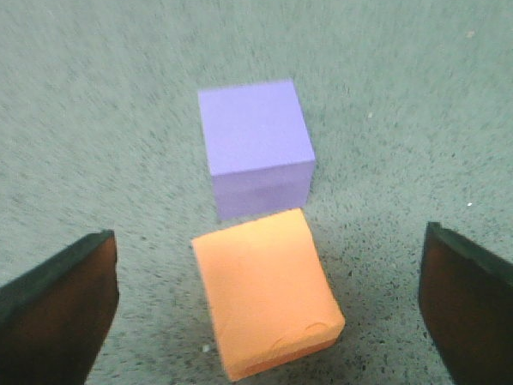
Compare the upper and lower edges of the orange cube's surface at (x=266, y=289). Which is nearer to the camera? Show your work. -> Normal (right, down, forward): [-0.01, -0.46, -0.89]
Result: The lower edge
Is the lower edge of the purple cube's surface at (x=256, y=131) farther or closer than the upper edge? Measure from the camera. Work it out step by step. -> Normal (right, down, forward): [-0.01, -0.44, -0.90]
Result: Closer
